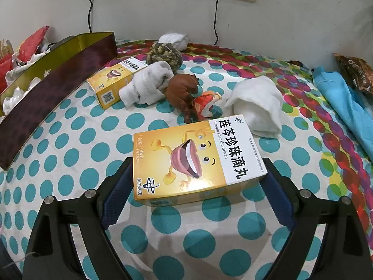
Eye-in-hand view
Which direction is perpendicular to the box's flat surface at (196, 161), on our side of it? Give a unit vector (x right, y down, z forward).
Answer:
(-0.11, -0.49, -0.86)
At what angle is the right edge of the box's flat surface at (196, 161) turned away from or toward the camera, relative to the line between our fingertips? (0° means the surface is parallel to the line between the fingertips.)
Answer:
4 degrees toward the camera
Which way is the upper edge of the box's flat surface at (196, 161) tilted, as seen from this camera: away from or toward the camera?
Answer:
Away from the camera
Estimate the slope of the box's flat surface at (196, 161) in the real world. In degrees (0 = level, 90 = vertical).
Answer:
8 degrees
